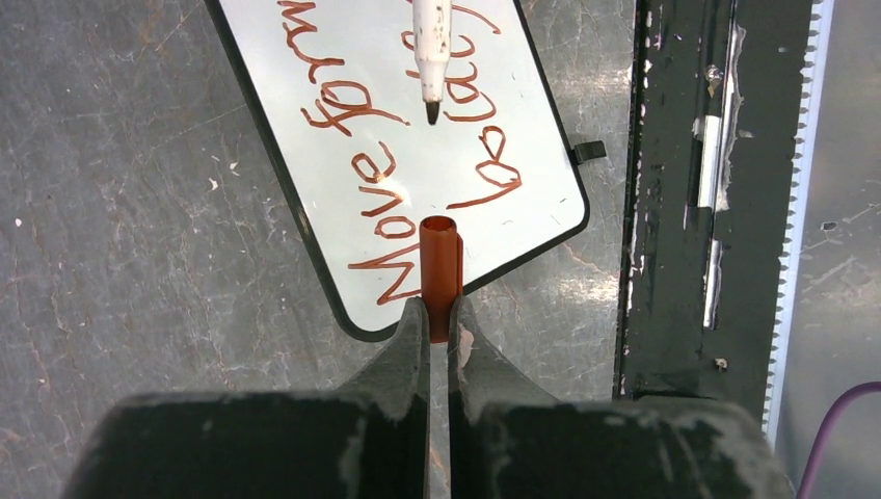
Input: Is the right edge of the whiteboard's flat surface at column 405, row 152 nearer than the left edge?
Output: no
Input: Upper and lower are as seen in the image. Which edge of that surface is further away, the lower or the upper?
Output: upper
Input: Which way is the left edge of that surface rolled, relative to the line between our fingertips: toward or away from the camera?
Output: toward
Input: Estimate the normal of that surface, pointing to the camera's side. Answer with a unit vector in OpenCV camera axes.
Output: x=0.53, y=-0.12, z=-0.84
